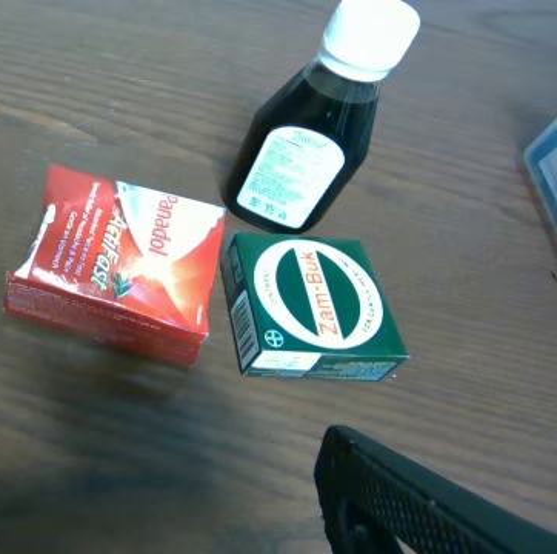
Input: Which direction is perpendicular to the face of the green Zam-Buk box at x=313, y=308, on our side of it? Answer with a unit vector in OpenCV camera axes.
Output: x=0.36, y=-0.54, z=-0.76
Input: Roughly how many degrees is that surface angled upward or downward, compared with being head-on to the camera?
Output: 32 degrees upward
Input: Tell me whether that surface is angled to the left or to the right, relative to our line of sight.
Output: To the right
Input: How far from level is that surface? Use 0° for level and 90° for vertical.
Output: 3 degrees
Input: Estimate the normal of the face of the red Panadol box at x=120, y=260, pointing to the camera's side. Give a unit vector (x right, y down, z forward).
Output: x=0.43, y=-0.48, z=-0.77
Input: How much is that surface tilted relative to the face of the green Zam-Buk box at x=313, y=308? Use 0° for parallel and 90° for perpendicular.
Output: 5 degrees
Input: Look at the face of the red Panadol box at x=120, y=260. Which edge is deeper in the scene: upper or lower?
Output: The upper edge
